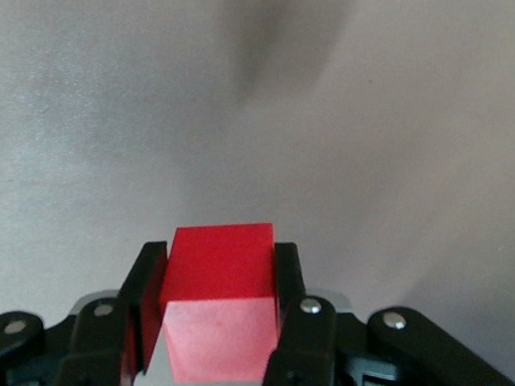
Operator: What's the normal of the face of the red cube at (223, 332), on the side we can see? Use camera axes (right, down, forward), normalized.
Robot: x=0.02, y=0.52, z=-0.86
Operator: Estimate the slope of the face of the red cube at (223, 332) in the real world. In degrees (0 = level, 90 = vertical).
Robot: 11 degrees
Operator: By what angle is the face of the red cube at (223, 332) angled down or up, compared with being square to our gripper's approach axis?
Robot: down by 13 degrees
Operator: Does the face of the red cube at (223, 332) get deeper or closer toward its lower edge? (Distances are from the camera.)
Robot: deeper
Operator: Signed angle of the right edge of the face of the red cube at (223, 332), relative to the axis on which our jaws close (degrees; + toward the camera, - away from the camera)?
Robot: 0
